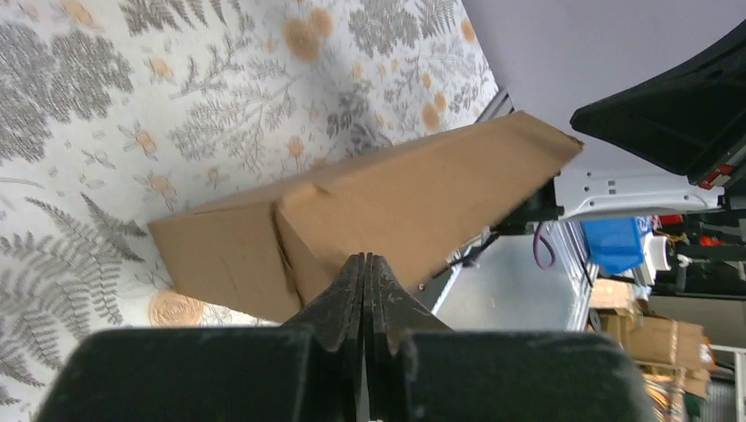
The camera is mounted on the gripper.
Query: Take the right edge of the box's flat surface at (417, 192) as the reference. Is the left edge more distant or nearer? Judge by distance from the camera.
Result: Nearer
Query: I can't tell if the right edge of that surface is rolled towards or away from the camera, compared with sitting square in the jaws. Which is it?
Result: Away from the camera
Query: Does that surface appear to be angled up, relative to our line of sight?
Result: Yes
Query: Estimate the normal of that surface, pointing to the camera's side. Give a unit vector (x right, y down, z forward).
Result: (0.36, -0.64, -0.68)
